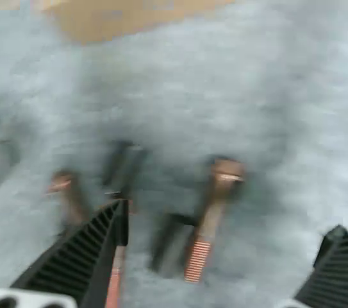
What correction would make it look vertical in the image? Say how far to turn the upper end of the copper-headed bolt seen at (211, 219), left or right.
Turn it left by 18°.
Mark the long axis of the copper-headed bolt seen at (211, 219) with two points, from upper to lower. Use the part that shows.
(230, 159) and (190, 282)
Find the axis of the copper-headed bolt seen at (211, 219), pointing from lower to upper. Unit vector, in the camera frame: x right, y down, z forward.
(0.29, -0.95, -0.05)
